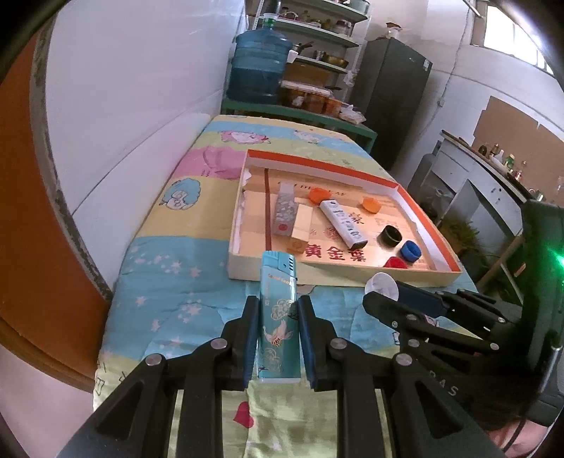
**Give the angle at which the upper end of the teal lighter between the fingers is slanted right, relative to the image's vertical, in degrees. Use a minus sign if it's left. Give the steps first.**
Ends: upper 278,251; lower 278,382
Result: 0

